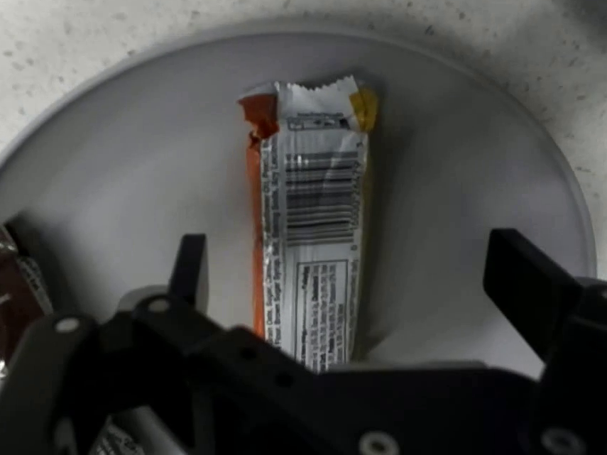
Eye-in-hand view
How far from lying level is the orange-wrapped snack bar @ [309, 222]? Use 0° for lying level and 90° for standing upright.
2 degrees
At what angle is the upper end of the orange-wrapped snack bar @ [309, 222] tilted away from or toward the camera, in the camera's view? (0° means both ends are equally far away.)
25 degrees toward the camera
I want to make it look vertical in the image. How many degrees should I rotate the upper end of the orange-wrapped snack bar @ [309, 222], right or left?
Turn it 3 degrees left
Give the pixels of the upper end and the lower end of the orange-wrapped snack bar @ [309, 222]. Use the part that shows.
[316, 77] and [301, 370]
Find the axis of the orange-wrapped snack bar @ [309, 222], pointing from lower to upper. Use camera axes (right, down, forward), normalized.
x=0.05, y=-0.91, z=-0.41
